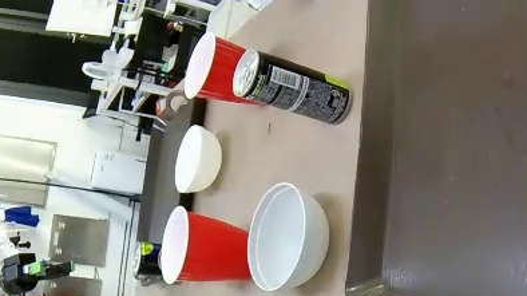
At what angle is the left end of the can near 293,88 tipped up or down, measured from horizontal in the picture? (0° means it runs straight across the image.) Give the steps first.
Ends: left 236,69; right 349,108
Result: up by 19°
